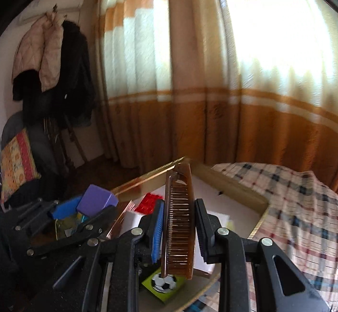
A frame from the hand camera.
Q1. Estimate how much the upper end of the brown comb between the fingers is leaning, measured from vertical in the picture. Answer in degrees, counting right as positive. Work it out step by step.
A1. Ends: upper (179,163); lower (177,278)
Result: 1

